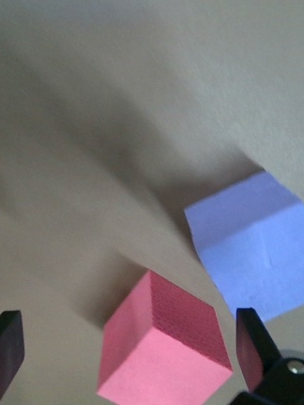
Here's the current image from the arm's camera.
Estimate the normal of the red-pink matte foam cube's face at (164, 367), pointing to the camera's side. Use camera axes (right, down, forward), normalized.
(0.02, 0.33, -0.94)
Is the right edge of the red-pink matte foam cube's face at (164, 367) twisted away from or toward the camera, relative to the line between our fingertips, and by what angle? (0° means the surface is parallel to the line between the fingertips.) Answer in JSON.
{"direction": "away", "degrees": 1}
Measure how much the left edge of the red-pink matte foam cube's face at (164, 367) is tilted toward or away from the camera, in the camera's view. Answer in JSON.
{"direction": "toward", "degrees": 4}
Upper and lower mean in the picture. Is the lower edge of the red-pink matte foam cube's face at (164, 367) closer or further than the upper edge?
further
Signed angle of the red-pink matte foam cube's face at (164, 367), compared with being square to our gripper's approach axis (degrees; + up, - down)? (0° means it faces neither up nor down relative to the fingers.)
-10
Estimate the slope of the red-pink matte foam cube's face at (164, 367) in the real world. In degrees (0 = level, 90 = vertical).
2 deg
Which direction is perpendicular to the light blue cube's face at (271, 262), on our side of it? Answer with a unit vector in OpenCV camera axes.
(0.03, 0.36, -0.93)
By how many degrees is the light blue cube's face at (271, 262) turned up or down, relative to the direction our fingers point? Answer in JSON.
{"direction": "down", "degrees": 11}
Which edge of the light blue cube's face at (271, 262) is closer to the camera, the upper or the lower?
the upper edge
